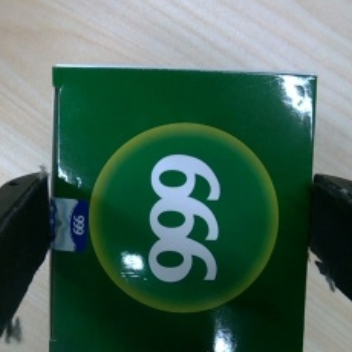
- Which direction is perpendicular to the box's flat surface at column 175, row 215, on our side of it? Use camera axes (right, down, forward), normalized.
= (0.06, 0.08, -0.99)
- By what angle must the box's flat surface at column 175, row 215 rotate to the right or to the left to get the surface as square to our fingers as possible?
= turn it 2° right
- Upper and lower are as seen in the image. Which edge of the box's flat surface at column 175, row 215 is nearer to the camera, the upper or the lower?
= upper
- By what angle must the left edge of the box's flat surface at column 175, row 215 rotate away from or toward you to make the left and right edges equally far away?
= turn it 4° away from me
